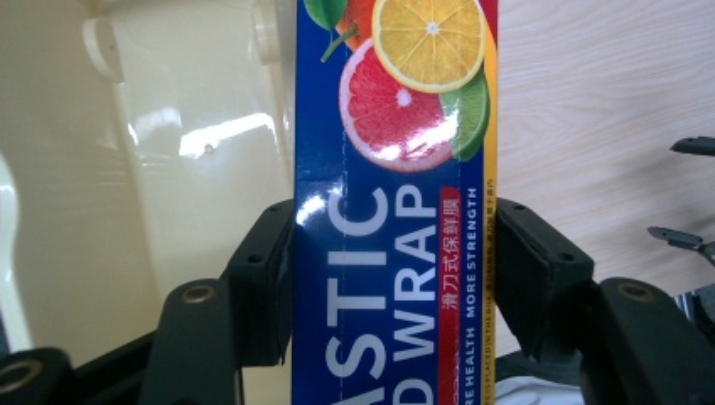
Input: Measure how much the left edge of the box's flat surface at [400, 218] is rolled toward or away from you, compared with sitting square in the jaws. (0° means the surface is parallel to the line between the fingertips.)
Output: toward me by 3°
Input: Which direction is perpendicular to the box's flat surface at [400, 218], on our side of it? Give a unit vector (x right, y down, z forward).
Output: (0.06, -0.02, -1.00)
